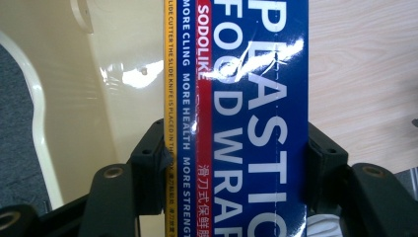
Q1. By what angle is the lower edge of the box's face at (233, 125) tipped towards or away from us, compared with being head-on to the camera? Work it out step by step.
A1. Normal (right, down, forward): (0.06, 0.02, -1.00)
Result: 3 degrees away

